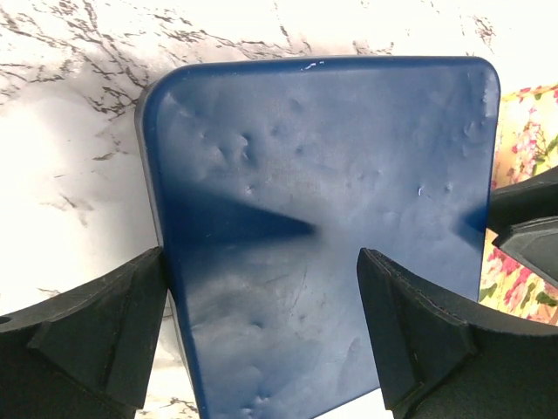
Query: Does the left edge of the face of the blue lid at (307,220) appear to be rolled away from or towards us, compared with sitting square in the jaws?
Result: Towards us
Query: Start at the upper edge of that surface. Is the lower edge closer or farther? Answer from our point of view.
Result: Farther
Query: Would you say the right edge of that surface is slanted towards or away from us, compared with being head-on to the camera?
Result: Away from us
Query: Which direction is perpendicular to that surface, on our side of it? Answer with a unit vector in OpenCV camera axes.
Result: (0.41, 0.24, -0.88)
